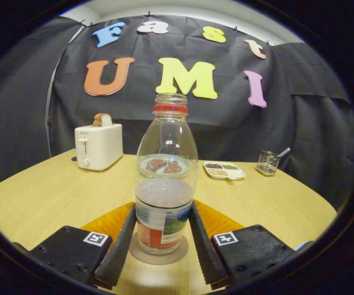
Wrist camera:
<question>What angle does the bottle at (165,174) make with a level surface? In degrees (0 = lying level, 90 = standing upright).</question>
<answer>76°</answer>
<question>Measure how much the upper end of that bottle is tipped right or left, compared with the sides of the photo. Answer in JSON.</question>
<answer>{"direction": "right", "degrees": 6}</answer>
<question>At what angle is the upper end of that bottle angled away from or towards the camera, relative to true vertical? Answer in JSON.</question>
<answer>{"direction": "away", "degrees": 14}</answer>
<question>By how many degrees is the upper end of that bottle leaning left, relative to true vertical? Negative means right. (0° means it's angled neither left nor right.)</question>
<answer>1</answer>
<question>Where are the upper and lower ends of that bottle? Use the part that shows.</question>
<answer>(173,93) and (155,254)</answer>
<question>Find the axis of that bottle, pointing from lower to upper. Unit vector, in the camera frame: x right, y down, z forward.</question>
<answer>(0.09, -1.00, 0.00)</answer>
